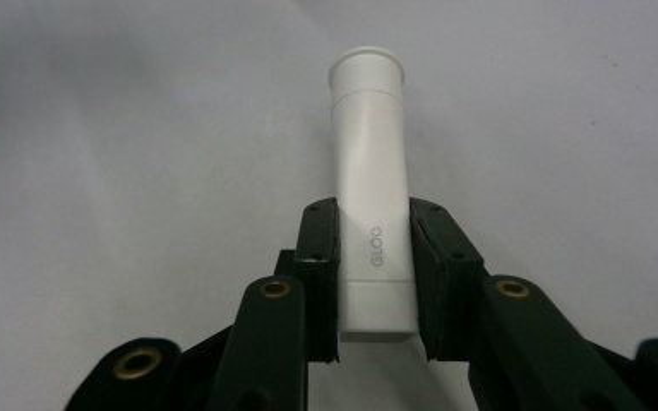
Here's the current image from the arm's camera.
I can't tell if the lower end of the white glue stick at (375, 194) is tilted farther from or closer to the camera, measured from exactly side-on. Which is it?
Closer.
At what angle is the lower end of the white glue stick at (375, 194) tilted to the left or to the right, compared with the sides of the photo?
3° right.
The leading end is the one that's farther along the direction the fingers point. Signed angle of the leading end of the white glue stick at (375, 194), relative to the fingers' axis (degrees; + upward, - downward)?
49
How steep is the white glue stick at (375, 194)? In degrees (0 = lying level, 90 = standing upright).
7°.
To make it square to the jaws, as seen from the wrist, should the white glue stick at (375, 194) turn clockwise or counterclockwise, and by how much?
Turn it 1° CW.
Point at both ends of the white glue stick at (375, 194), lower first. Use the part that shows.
(381, 340) and (367, 46)
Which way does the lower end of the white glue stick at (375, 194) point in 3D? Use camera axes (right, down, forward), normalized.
x=-0.01, y=0.92, z=-0.39
